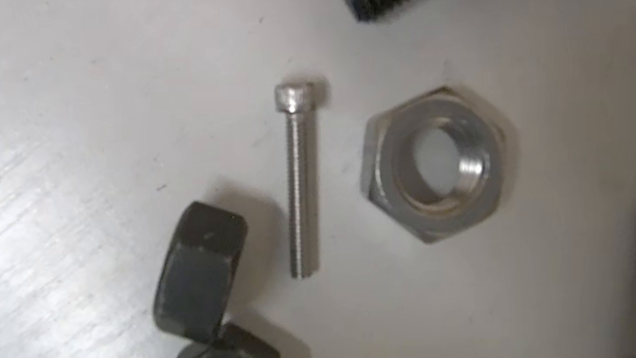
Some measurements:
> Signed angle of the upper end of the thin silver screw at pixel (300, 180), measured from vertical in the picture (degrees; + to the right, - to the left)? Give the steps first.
Ends: upper (297, 81); lower (303, 278)
Result: -2
